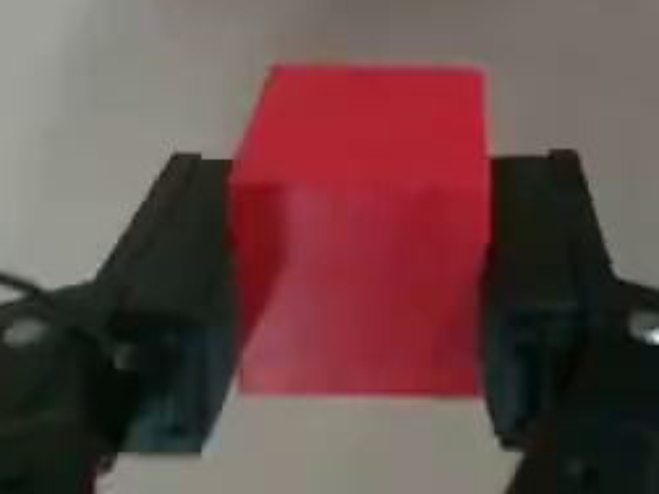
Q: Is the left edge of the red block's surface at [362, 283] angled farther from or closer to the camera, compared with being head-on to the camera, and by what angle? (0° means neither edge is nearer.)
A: 8° farther
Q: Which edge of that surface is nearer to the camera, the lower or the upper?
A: Upper
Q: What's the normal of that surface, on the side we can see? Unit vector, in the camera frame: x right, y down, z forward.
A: (-0.14, 0.56, -0.81)
